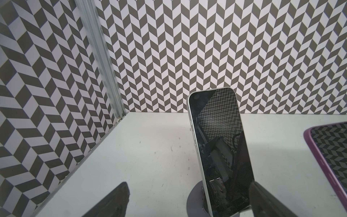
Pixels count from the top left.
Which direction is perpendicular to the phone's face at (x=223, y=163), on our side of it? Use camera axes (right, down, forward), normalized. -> x=0.06, y=-0.18, z=-0.98
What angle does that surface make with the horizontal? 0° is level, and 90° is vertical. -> 54 degrees
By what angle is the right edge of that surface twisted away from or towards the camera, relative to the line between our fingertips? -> 9 degrees away
